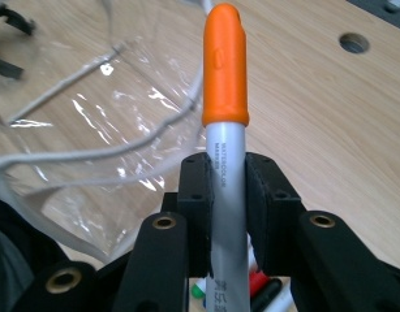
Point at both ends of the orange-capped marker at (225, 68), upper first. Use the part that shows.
(225, 4) and (224, 125)
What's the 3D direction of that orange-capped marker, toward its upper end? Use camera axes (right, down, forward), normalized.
(0.03, -0.97, 0.26)
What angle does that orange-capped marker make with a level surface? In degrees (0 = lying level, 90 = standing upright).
12°
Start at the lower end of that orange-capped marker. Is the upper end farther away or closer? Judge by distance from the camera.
farther away
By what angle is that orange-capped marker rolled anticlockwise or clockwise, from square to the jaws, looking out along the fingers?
2° clockwise
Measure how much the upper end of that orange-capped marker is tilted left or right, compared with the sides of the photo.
1° right
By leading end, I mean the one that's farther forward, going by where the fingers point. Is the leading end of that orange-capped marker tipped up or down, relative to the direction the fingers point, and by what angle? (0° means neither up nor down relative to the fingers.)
57° up
